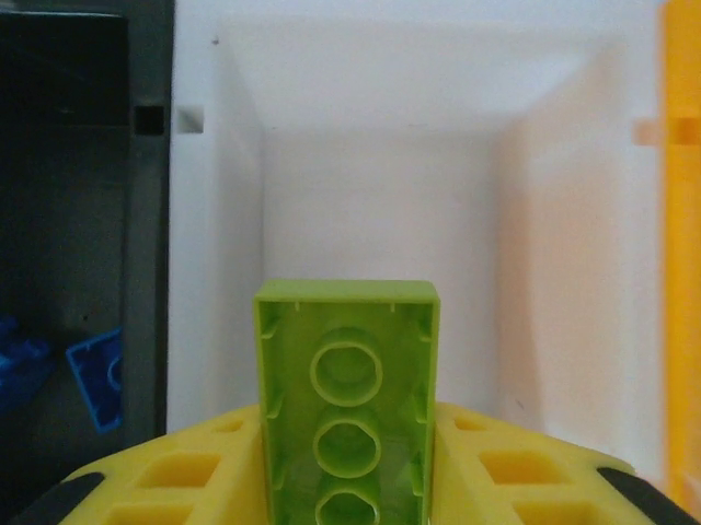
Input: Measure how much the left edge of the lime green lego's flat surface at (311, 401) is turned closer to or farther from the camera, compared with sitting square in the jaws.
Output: 4 deg farther.
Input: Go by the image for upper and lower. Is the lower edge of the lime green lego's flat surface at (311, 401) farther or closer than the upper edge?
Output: Farther.
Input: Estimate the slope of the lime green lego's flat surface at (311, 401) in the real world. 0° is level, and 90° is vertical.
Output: 14 deg.
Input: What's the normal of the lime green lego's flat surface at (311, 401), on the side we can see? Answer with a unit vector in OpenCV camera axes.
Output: (-0.06, 0.19, -0.98)
